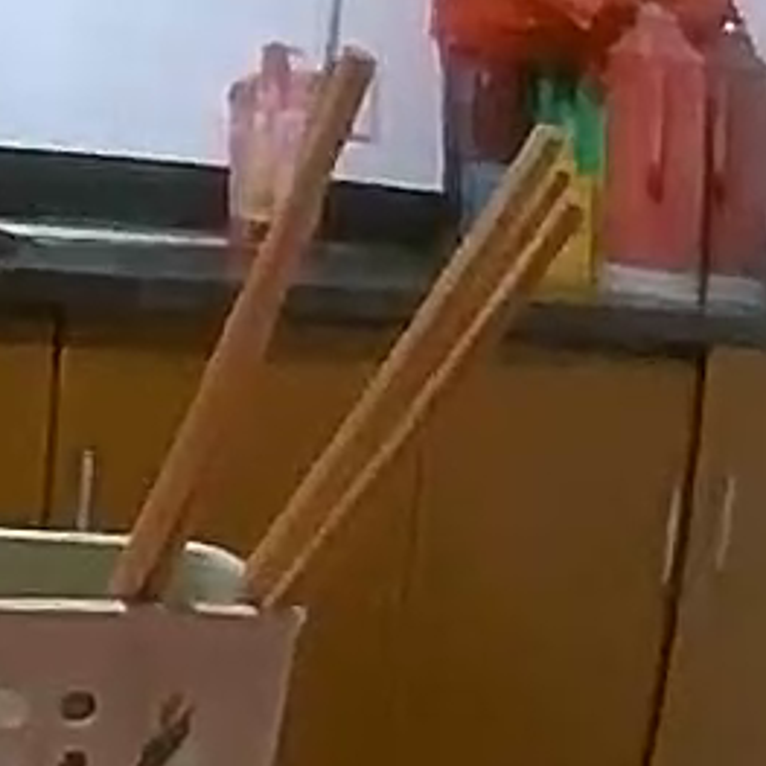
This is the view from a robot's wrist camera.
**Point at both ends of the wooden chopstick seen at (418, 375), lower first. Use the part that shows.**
(248, 598) and (578, 148)

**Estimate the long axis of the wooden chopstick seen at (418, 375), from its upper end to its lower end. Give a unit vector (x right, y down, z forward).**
(-0.62, 0.78, 0.06)

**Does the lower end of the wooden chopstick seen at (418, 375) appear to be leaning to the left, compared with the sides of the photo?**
Yes.

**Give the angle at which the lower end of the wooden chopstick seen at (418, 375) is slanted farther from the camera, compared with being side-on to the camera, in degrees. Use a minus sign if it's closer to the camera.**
2

